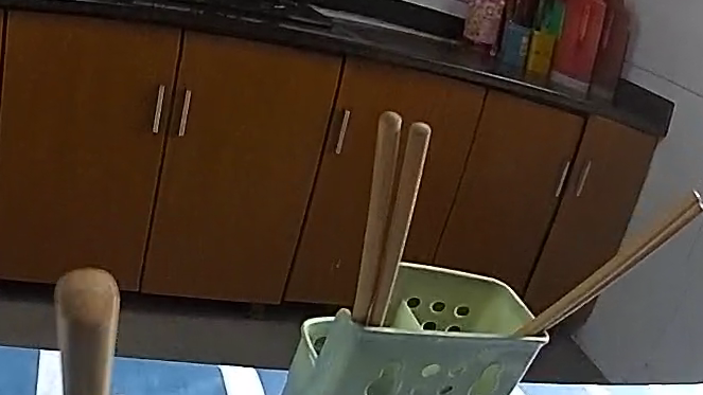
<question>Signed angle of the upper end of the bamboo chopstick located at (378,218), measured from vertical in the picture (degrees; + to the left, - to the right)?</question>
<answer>-9</answer>
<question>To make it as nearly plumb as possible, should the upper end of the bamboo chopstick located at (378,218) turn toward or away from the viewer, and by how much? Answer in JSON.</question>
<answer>{"turn": "away", "degrees": 29}</answer>
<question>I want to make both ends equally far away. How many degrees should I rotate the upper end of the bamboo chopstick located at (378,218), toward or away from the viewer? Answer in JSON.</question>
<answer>{"turn": "away", "degrees": 49}</answer>
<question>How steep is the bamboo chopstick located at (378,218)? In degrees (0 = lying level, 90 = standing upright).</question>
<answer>61 deg</answer>
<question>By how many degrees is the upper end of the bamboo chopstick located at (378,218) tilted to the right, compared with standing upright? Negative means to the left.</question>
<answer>-7</answer>
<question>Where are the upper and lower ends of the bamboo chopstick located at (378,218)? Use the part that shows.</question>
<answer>(392,111) and (358,324)</answer>
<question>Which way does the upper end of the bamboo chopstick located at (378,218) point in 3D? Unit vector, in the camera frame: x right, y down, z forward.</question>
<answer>(0.08, -0.69, -0.72)</answer>
